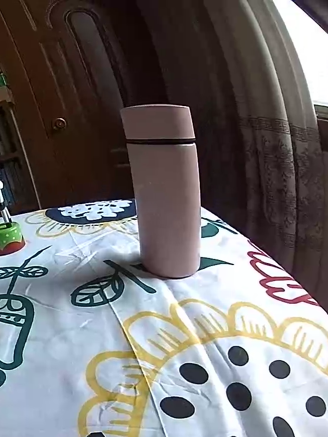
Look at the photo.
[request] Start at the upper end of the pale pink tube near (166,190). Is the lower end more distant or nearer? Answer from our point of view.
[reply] more distant
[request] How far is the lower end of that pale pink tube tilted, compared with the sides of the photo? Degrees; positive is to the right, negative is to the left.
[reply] 5
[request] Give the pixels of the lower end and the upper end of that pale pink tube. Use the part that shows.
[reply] (169,277) and (154,104)
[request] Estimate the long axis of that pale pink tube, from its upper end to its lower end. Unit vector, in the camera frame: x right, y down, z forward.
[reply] [0.01, 0.95, 0.31]
